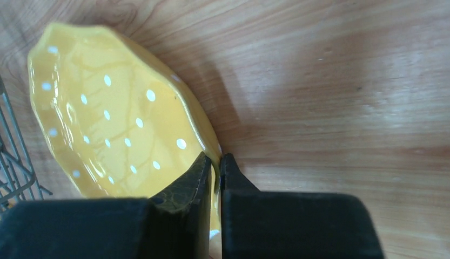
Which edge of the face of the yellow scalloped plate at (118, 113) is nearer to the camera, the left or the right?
right
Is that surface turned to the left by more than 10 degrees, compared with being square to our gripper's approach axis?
yes
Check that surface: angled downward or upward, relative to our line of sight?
down
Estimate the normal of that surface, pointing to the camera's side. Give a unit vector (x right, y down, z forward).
x=-0.46, y=0.41, z=-0.79
